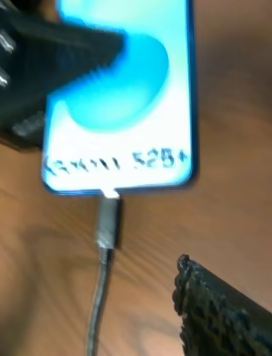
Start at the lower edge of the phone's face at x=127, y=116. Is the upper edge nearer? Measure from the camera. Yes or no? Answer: no
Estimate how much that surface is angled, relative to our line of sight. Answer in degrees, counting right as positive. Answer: -22
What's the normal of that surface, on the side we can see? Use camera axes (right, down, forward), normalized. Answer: x=-0.32, y=-0.21, z=-0.92
